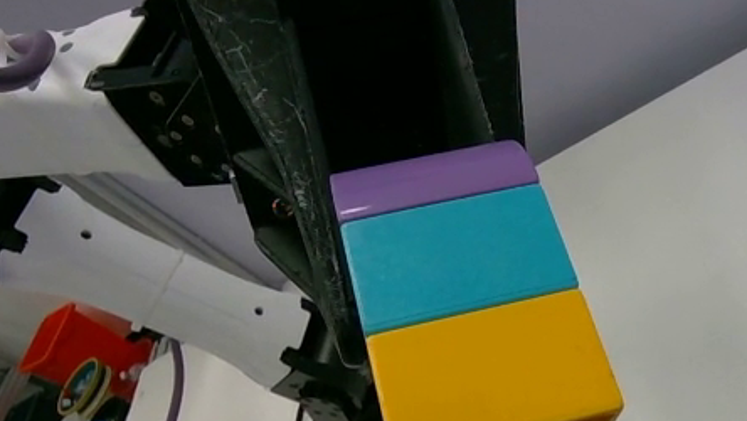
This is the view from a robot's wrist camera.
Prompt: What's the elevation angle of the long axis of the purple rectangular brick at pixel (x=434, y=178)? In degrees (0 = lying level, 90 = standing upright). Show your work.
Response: Ends: right (x=534, y=157); left (x=334, y=200)
Axis, left to right (right, down, forward): x=0.97, y=-0.22, z=0.01
Up: x=-0.66, y=-0.60, z=-0.46
Result: 31°

